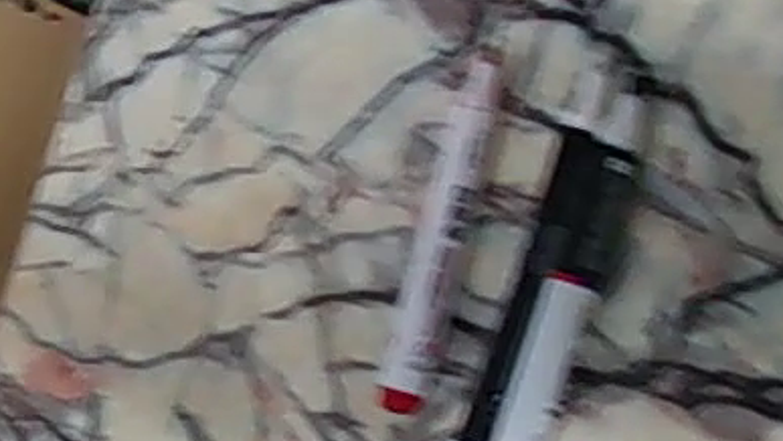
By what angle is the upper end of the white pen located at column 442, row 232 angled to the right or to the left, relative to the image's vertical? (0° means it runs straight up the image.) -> Right by 13°.
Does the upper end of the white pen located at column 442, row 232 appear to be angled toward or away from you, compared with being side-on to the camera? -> Away.
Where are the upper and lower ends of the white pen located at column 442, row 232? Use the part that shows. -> column 483, row 49 and column 396, row 415
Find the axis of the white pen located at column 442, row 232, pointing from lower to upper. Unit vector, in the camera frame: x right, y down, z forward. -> [0.23, -0.95, 0.21]
